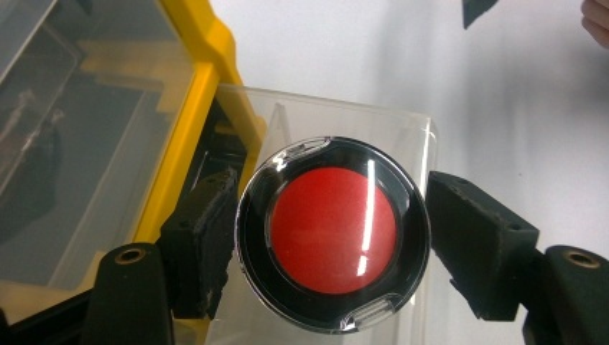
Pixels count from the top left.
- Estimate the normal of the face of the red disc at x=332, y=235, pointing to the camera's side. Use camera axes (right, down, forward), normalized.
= (-0.03, -0.31, -0.95)
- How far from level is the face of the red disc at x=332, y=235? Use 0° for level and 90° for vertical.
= 5°
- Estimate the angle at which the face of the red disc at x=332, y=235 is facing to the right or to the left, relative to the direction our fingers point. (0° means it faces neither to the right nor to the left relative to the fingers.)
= 2° to the left
